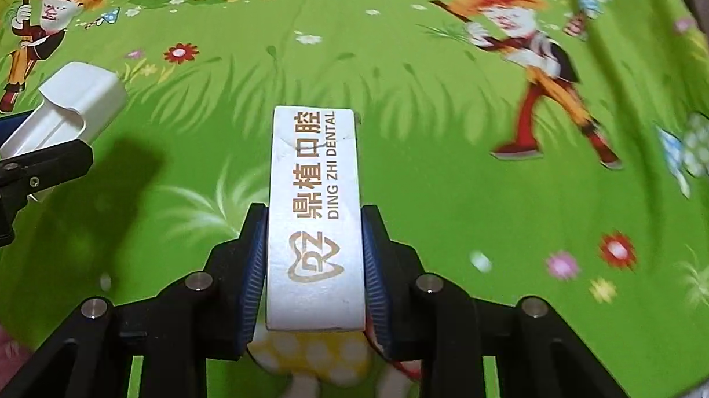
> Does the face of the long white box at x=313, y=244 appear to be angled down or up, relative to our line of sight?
up
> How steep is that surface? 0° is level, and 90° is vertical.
12°
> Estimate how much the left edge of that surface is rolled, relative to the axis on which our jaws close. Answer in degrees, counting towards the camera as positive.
1
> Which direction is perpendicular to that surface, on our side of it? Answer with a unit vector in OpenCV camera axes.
(0.14, -0.32, -0.94)
